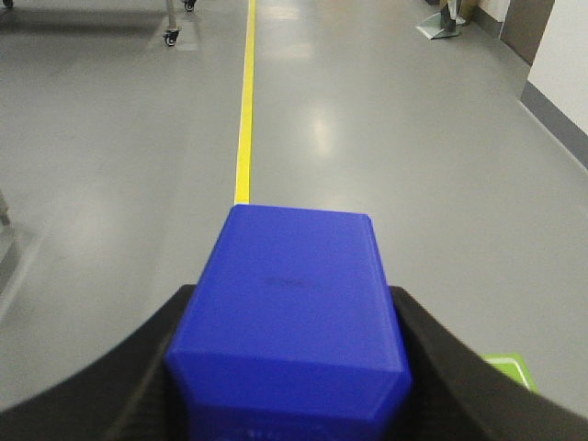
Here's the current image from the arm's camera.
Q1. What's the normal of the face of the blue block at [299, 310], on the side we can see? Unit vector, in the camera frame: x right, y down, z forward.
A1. x=0.05, y=-0.90, z=-0.44

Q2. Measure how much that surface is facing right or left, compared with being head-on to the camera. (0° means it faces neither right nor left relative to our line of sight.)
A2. right by 5 degrees

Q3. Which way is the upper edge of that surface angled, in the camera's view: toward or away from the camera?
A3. away

